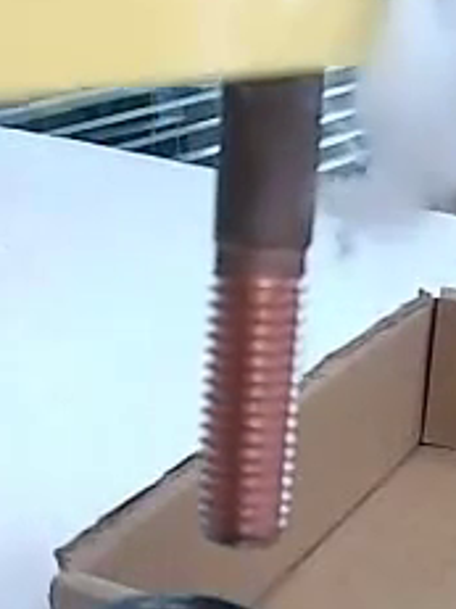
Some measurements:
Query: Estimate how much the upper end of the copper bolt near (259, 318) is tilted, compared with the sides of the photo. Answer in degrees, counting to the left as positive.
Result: -4
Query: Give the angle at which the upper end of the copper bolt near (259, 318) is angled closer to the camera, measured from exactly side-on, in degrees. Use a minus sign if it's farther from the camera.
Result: 11
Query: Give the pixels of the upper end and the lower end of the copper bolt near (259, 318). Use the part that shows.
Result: (277, 72) and (241, 545)
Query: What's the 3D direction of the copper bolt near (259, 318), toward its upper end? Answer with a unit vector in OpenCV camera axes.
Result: [0.07, -0.98, -0.17]
